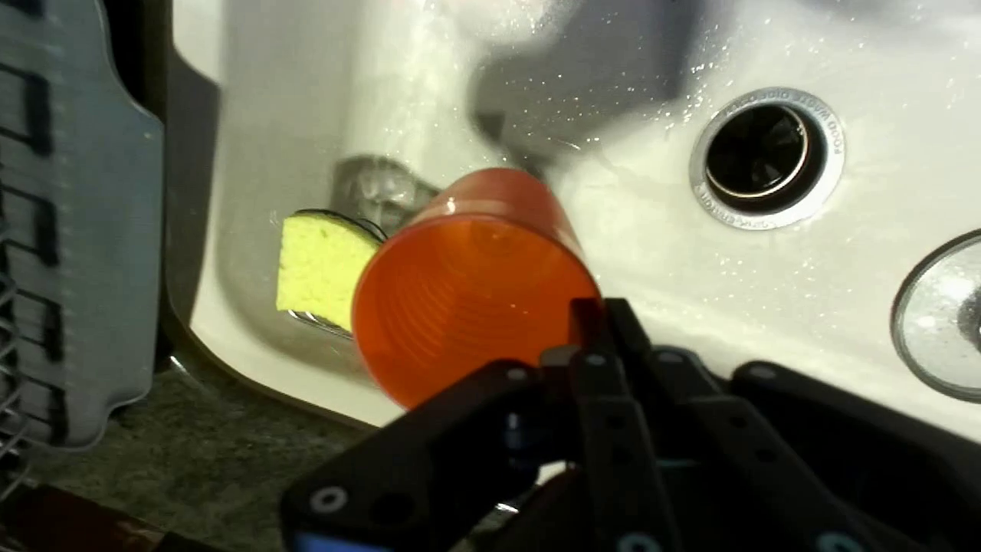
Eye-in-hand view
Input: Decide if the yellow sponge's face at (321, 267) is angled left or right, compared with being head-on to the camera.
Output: left
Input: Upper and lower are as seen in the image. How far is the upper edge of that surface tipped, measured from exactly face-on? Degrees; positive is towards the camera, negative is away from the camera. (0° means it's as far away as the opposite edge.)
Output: 26
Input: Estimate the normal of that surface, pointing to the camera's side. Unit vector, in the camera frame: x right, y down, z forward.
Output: (-0.15, 0.42, -0.89)
